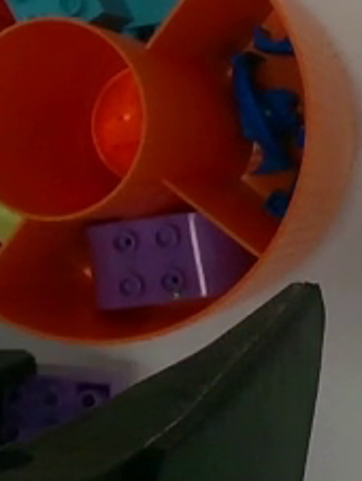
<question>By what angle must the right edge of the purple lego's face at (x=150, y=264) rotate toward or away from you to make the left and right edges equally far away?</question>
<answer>turn it 29° away from me</answer>
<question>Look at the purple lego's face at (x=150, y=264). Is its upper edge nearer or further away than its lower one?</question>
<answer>nearer</answer>
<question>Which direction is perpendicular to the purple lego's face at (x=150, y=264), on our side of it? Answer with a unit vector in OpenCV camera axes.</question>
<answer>(-0.46, 0.14, -0.88)</answer>
